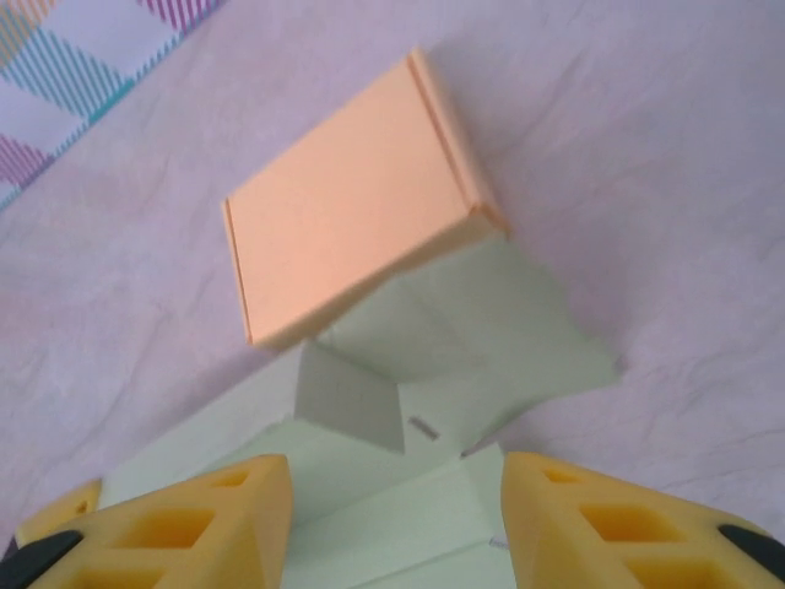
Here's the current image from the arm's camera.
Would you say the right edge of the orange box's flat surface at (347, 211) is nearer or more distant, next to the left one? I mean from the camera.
nearer
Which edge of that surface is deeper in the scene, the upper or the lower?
upper
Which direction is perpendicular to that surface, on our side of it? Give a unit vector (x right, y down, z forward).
(-0.53, -0.19, -0.83)
